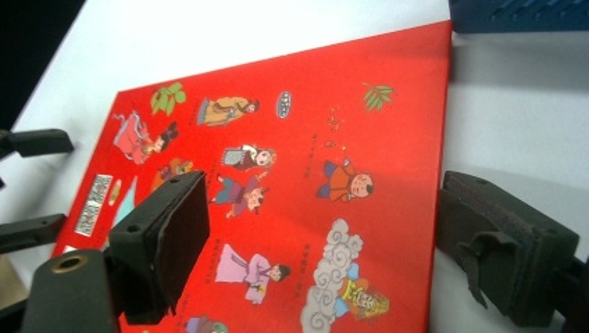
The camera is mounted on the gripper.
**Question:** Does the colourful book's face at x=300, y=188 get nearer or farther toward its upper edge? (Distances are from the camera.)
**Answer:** Farther.

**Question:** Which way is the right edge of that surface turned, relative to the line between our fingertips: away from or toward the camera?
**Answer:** Toward the camera.

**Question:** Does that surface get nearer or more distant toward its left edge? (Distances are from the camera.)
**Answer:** More distant.

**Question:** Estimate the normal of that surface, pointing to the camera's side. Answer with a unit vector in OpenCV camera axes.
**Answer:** [-0.48, -0.33, -0.81]

